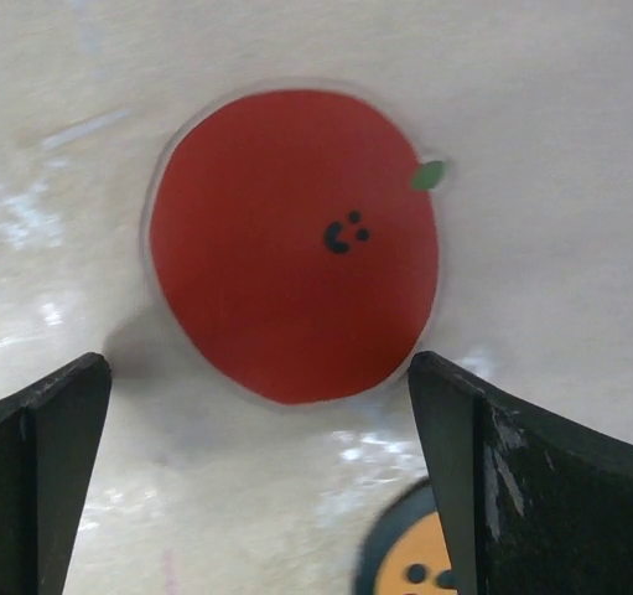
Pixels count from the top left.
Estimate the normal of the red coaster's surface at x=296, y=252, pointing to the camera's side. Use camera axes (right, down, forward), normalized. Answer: [0.09, 0.22, -0.97]
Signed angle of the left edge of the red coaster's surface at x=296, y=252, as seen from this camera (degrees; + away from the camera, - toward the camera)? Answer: -3
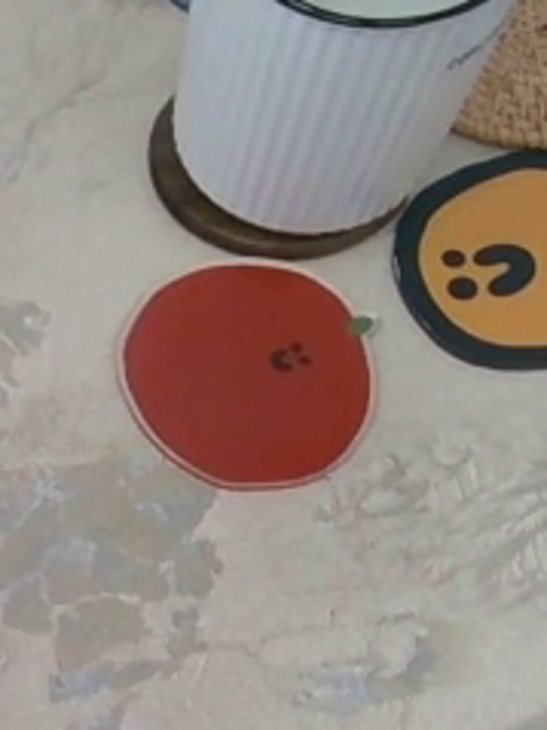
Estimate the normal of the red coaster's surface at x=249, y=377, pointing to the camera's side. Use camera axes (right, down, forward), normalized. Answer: [0.15, -0.59, -0.79]
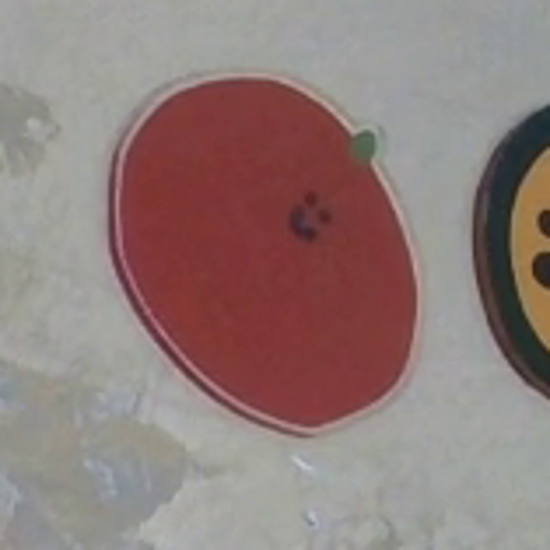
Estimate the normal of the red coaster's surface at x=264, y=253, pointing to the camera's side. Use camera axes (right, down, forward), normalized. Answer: [0.67, -0.33, -0.67]
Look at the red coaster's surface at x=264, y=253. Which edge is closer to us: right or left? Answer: The left edge.
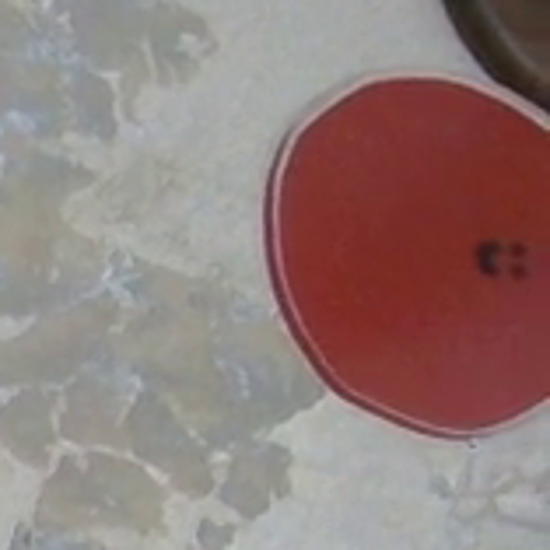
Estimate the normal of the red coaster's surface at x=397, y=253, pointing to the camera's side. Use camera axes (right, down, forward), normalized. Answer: [0.62, -0.41, -0.67]
